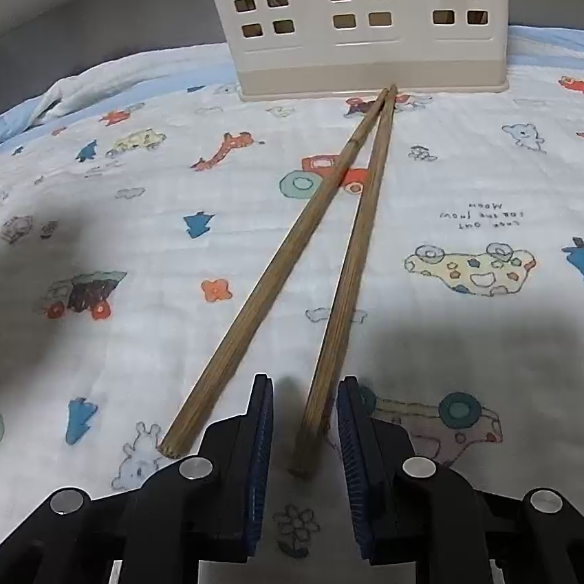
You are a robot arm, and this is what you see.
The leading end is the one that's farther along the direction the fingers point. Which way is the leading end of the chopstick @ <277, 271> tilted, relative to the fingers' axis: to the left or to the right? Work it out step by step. Ends: upper <389, 88>; lower <169, 457>
Axis, lower to upper (right, down, forward): x=0.42, y=-0.76, z=0.49
Fingers: x=0.02, y=-0.28, z=0.96
Result: Right
